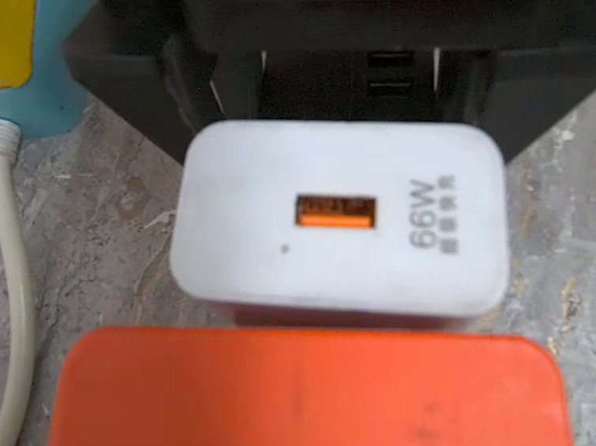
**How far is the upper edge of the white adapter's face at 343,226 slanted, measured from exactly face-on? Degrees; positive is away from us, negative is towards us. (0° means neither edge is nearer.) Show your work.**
Normal (right, down, forward): [-0.10, -0.27, -0.96]
Result: 15

